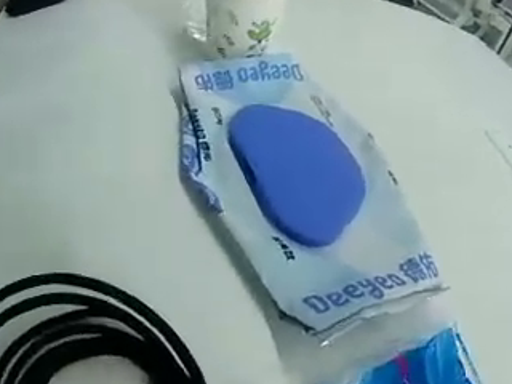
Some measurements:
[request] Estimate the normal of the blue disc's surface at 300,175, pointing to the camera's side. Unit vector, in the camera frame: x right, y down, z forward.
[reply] x=0.15, y=-0.60, z=-0.79
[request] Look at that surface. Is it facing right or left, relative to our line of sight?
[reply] right
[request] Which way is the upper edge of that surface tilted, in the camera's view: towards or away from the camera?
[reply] away
